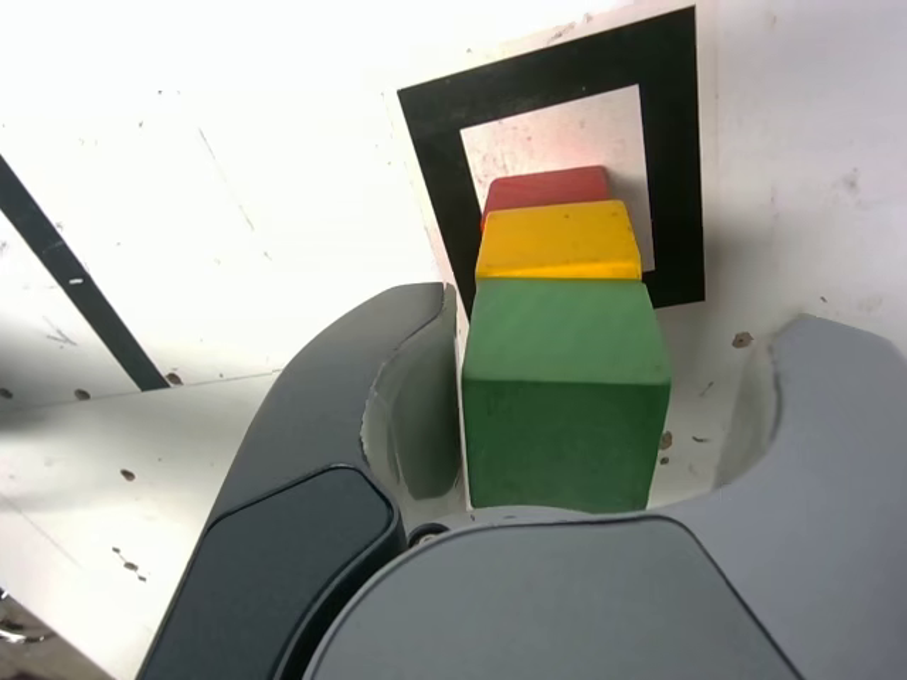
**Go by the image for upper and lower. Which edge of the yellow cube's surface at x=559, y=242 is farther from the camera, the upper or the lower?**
Upper

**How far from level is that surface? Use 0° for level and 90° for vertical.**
89 degrees

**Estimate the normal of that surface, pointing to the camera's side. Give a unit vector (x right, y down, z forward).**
x=-0.14, y=-0.80, z=-0.58

